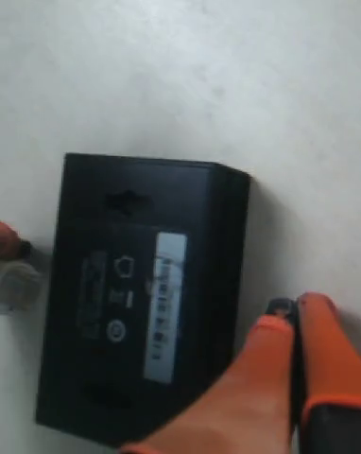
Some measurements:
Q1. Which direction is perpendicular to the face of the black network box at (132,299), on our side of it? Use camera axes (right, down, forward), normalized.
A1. x=-0.54, y=-0.04, z=-0.84

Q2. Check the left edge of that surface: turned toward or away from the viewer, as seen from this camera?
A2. Away from the viewer.

